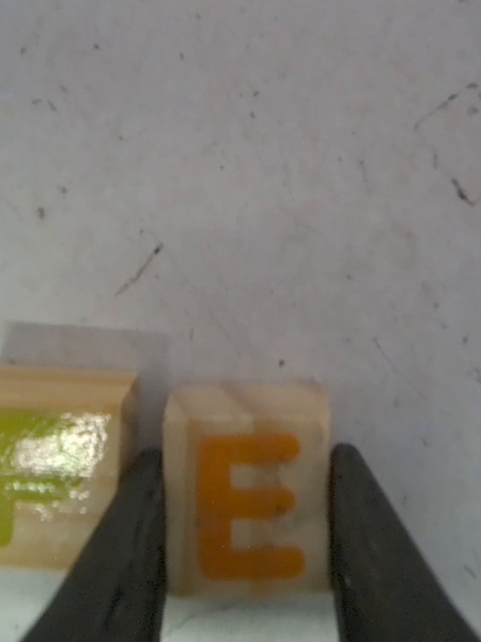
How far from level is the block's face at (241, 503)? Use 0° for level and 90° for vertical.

1 degree

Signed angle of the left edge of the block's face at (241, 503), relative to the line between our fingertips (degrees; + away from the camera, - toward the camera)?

1

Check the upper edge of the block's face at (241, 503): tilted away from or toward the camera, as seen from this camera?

toward

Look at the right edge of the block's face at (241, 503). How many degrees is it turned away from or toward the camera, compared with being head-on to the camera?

toward by 2 degrees

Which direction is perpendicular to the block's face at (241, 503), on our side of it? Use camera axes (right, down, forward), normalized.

[-0.03, 0.24, -0.97]

